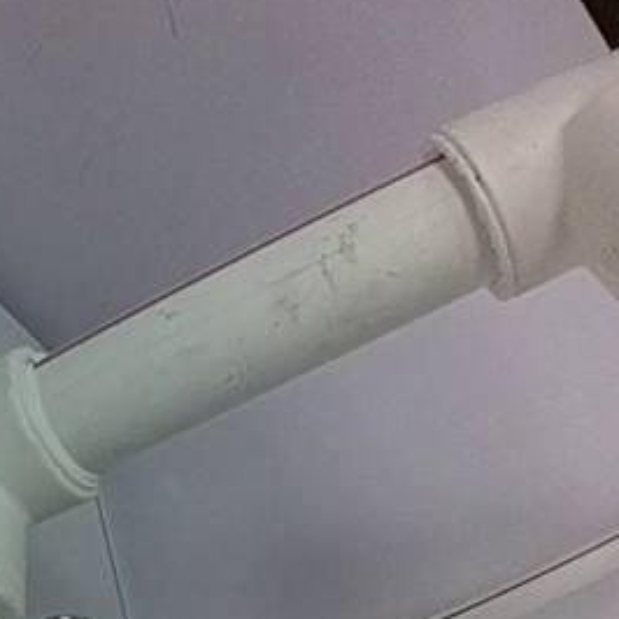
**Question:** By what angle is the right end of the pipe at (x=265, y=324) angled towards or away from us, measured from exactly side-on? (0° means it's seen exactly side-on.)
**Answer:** away from us by 1 deg

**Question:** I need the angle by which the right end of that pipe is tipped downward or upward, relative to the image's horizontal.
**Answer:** upward by 26 deg

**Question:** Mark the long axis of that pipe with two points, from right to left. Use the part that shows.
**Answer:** (x=478, y=222) and (x=53, y=429)

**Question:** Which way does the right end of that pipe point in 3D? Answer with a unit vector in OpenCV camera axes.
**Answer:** (0.90, -0.44, 0.07)

